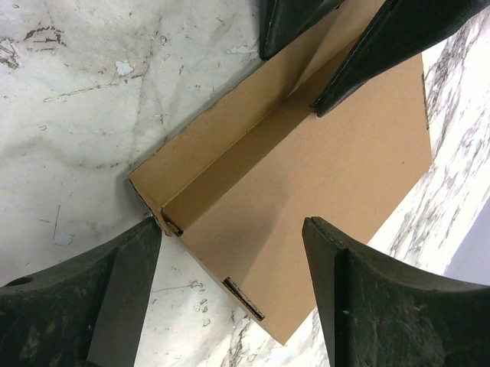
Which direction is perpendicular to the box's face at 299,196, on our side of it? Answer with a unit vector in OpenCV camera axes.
x=0.57, y=0.25, z=-0.78

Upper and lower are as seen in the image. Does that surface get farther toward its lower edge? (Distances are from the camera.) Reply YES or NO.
YES

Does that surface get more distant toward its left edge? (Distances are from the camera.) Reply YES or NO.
NO

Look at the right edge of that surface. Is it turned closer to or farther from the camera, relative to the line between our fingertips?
farther

